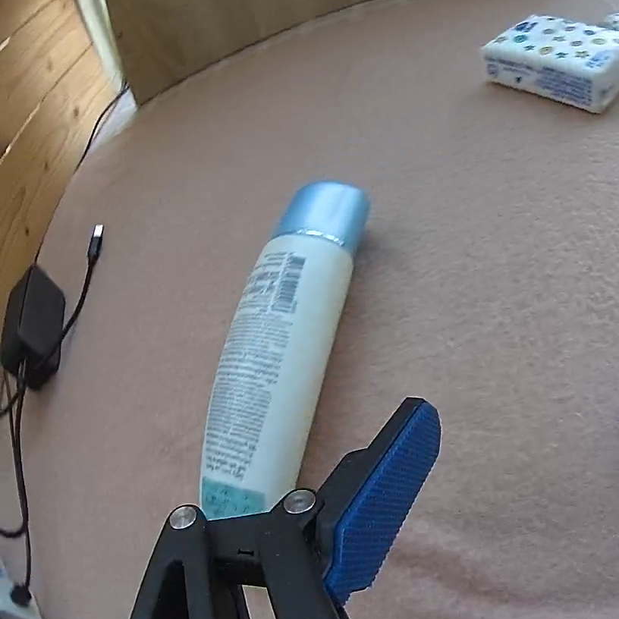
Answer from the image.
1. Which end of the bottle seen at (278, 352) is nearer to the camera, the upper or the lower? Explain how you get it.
Ends: upper (340, 179); lower (246, 531)
Axis, lower to upper (right, down, forward): (0.30, -0.88, 0.37)
Result: Lower.
